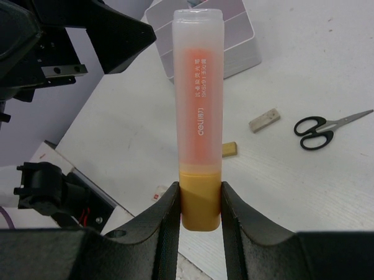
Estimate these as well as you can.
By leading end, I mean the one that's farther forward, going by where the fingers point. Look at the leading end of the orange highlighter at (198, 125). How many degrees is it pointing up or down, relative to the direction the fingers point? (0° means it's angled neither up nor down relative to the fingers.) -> Up by 60°.
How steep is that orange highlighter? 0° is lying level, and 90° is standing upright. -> 40°.
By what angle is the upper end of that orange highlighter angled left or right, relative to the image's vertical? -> Left by 1°.
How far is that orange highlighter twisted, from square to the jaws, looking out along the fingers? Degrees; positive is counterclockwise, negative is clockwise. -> 1
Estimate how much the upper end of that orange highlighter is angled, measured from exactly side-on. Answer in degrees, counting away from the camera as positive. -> -17
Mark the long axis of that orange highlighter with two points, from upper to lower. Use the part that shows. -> (196, 9) and (201, 231)
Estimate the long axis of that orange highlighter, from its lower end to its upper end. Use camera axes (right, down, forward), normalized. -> [-0.04, -0.95, -0.30]
